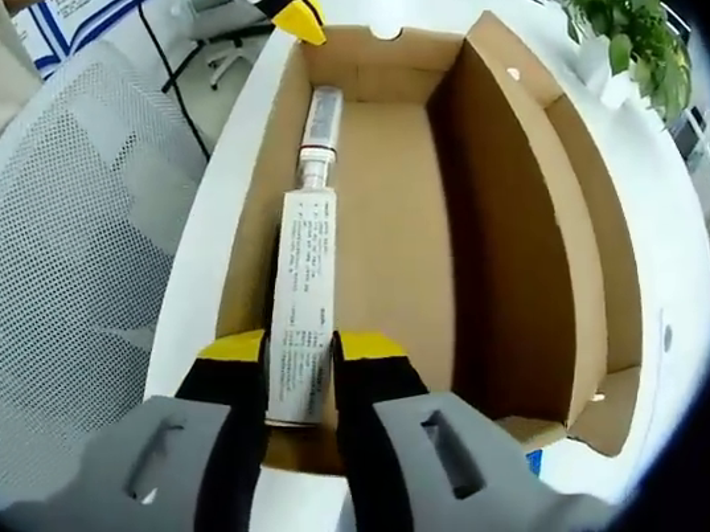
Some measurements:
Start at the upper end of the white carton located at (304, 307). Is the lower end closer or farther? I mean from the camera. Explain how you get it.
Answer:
Ends: lower (294, 424); upper (312, 188)
Axis, upper to lower (right, down, forward): x=0.00, y=0.95, z=-0.30
Result: closer
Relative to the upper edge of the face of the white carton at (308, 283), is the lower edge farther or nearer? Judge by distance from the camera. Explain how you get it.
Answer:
Normal (right, down, forward): x=0.10, y=-0.30, z=-0.95
Result: nearer
